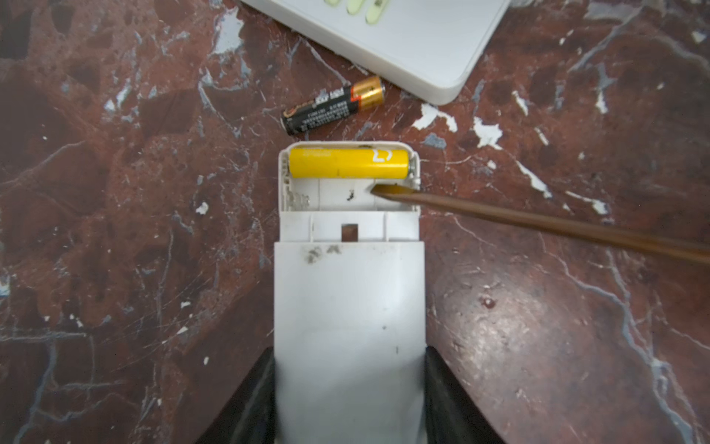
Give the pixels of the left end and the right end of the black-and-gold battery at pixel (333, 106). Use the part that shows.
(283, 126) and (384, 86)

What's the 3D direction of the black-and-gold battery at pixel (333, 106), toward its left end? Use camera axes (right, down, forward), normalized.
(-0.95, 0.29, 0.13)

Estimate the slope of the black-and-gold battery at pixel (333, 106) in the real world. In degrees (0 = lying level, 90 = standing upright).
0°

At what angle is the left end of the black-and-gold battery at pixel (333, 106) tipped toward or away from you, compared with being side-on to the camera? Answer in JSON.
{"direction": "away", "degrees": 5}

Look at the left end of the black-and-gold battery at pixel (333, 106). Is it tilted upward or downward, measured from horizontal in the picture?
Down

